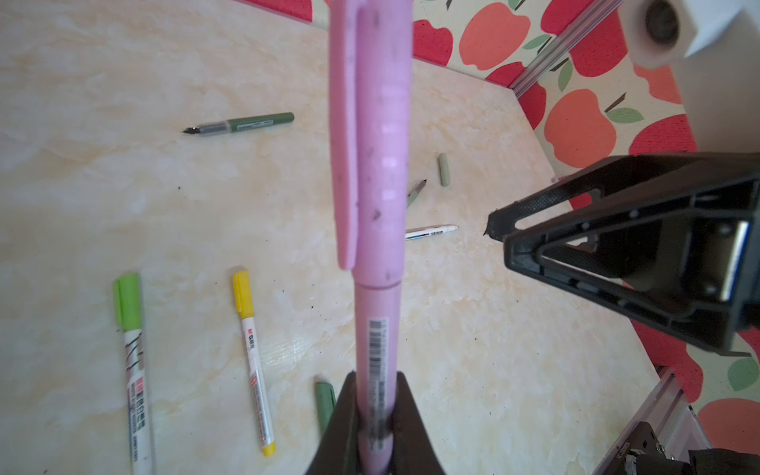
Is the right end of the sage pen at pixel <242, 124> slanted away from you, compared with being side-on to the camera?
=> yep
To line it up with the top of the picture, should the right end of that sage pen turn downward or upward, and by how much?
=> turn it downward by 8°
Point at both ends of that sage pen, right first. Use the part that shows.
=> <294, 116> and <183, 132>
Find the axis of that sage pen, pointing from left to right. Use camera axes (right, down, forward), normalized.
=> x=0.72, y=-0.37, z=0.59
